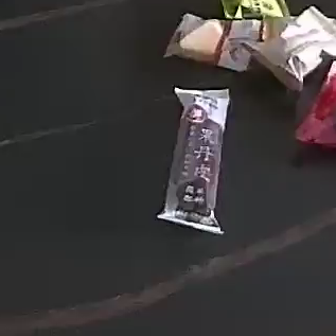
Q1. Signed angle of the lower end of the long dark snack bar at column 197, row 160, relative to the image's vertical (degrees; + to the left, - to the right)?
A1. 10

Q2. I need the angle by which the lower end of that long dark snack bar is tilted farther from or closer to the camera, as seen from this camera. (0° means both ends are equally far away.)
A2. 39 deg closer to the camera

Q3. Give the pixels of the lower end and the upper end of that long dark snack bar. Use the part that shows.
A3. column 183, row 231 and column 210, row 88

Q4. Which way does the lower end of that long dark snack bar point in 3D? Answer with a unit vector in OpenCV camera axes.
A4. [-0.16, 0.78, -0.61]

